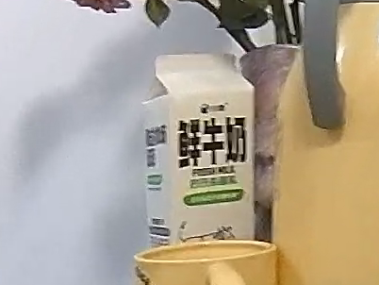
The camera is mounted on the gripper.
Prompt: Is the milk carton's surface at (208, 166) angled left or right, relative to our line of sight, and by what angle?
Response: Right by 19°.

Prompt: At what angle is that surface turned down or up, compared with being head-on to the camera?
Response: Up by 3°.

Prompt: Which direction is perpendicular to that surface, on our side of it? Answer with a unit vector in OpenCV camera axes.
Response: x=0.30, y=-0.08, z=-0.95

